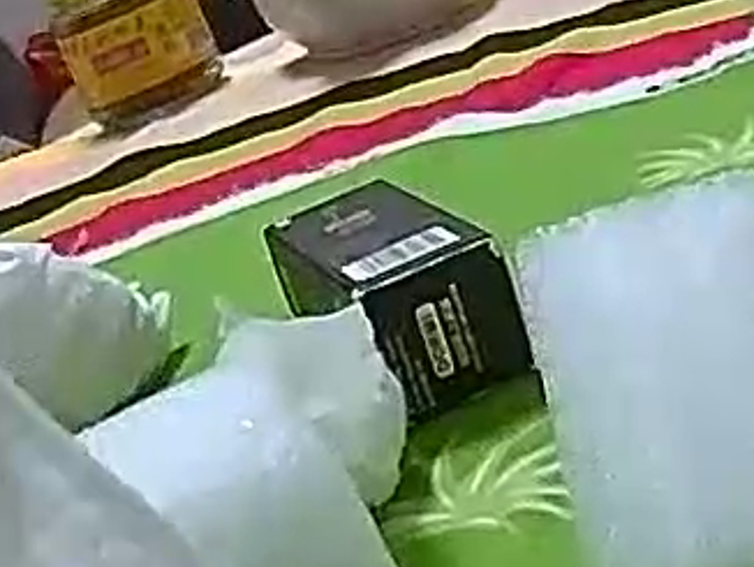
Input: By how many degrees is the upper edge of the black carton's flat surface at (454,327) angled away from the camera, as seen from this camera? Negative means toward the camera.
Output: -12
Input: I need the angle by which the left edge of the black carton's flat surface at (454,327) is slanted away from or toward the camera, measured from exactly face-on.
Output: Toward by 22°.
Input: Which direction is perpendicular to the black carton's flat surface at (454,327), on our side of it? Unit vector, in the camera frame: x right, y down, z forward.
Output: [0.32, 0.17, -0.93]
